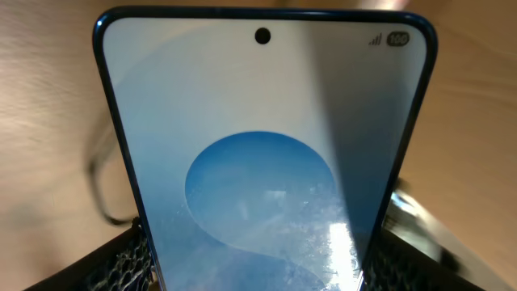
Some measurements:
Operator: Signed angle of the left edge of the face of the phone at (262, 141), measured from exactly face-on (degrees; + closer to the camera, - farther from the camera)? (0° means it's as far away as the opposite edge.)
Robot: -2
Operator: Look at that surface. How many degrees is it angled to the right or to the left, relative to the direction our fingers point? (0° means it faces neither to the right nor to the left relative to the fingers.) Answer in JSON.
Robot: {"direction": "left", "degrees": 2}
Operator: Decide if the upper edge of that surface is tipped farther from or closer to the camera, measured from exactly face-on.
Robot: closer
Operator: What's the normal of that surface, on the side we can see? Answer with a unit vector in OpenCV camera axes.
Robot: (-0.04, 0.43, -0.90)
